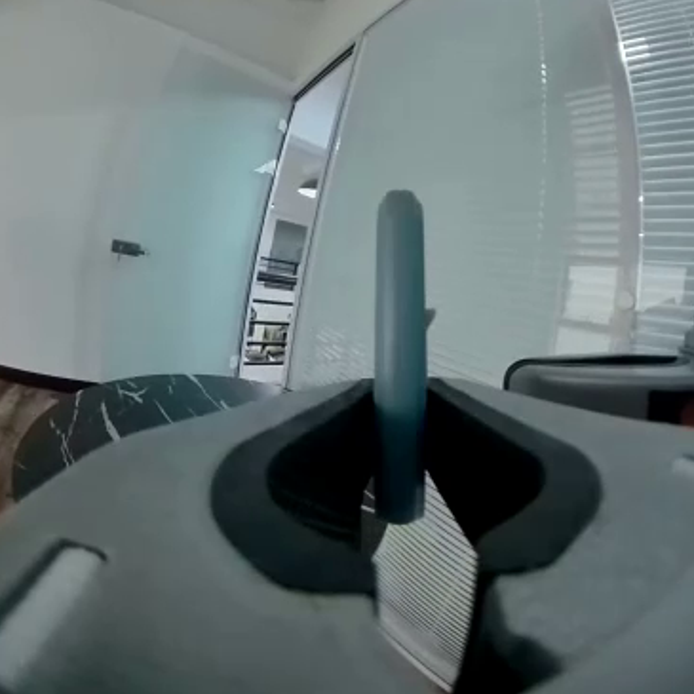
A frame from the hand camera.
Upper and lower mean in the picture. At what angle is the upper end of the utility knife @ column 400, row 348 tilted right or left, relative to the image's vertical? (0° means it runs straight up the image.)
0 degrees
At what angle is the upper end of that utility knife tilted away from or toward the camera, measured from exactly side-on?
7 degrees toward
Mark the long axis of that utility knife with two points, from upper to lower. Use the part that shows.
column 401, row 191 and column 400, row 523
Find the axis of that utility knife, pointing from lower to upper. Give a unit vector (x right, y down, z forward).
[0.02, -1.00, -0.09]
